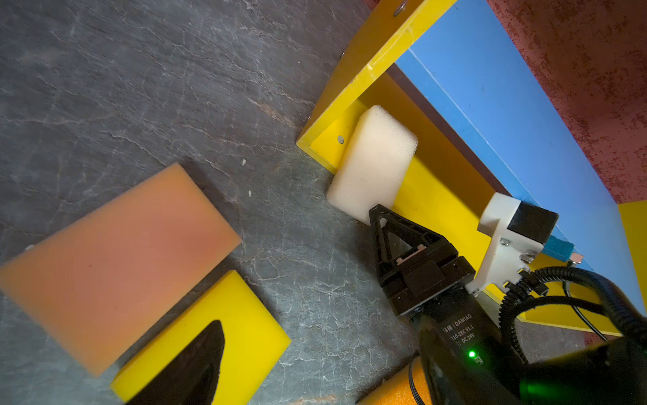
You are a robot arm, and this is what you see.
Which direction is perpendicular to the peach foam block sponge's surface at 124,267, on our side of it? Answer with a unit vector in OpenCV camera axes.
[0.53, -0.22, -0.82]
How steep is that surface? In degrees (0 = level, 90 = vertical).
1 deg
